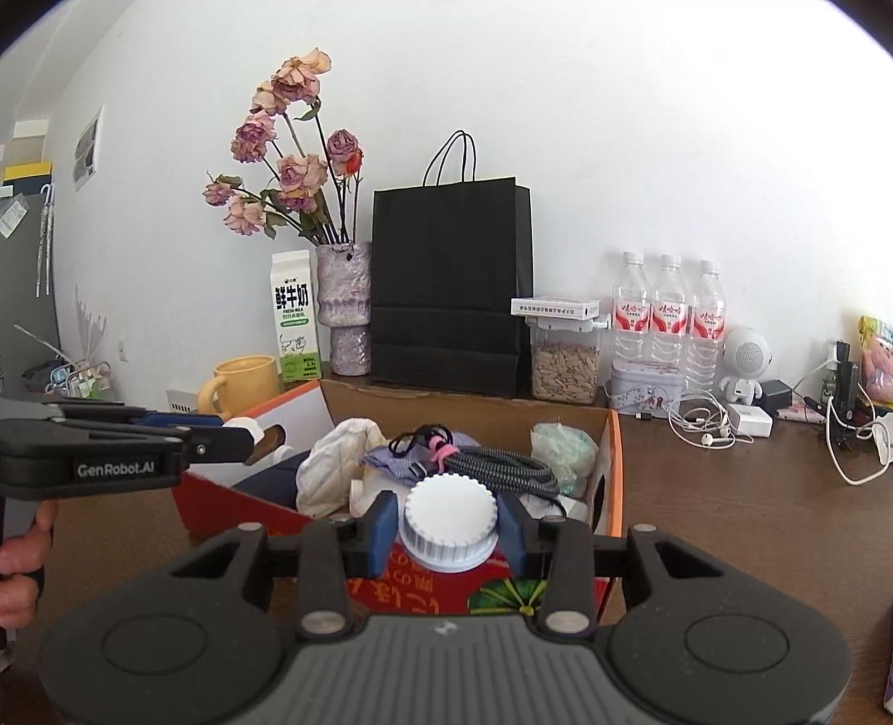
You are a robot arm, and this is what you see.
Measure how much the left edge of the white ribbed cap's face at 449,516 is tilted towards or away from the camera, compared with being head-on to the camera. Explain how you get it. Normal (right, down, forward): x=0.02, y=-0.84, z=-0.54
Result: 2° towards the camera.
